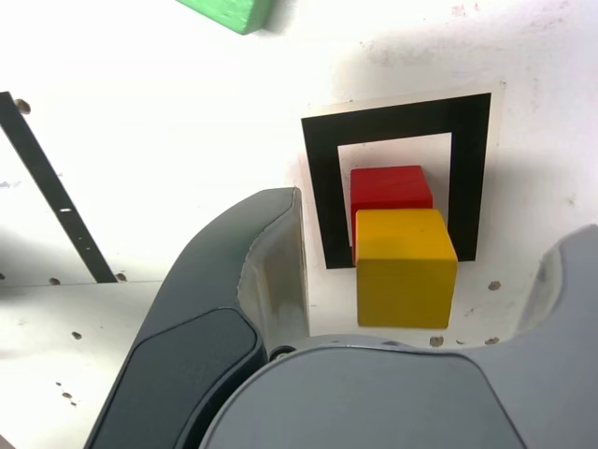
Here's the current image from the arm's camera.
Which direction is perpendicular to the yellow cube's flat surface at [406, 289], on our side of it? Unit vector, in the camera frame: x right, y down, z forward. x=-0.15, y=0.50, z=-0.85
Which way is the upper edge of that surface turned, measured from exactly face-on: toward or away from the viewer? Toward
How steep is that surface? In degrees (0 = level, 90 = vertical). 3 deg
